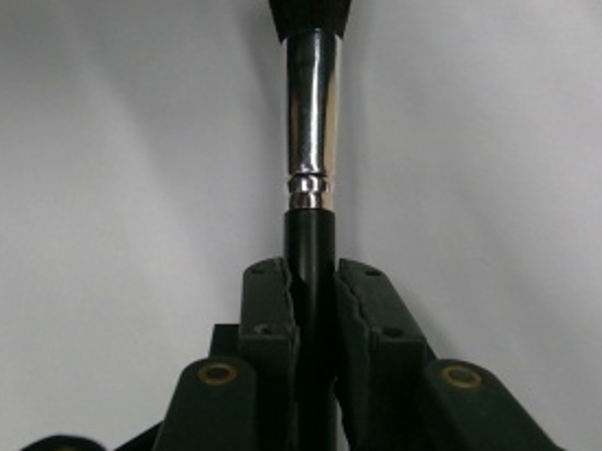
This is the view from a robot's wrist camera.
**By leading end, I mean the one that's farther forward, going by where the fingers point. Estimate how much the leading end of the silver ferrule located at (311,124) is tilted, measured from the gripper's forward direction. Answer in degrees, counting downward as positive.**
-69

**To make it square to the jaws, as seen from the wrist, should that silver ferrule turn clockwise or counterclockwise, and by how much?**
Turn it 1° CCW.

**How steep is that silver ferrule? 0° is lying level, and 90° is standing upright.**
10°.

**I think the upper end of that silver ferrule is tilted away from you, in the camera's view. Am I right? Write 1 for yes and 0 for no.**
1

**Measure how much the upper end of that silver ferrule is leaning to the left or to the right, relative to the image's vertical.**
1° right.

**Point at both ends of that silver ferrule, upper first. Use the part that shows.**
(313,32) and (309,209)

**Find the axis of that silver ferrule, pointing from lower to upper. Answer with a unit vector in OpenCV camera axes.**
x=0.02, y=-0.99, z=0.14

